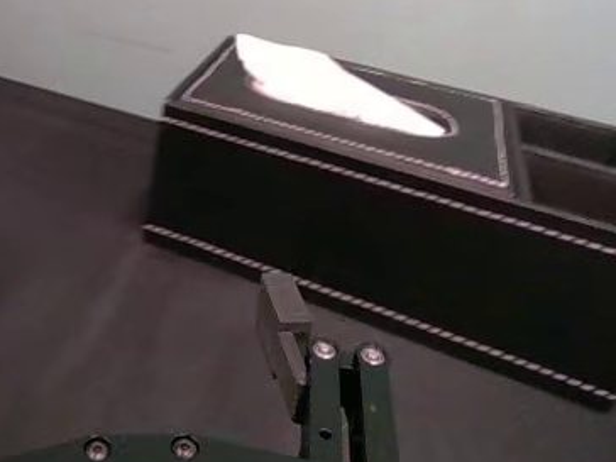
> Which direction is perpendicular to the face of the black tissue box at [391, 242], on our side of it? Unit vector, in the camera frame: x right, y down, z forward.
x=-0.20, y=0.54, z=-0.82
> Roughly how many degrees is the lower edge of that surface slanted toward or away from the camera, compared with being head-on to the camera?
33 degrees away
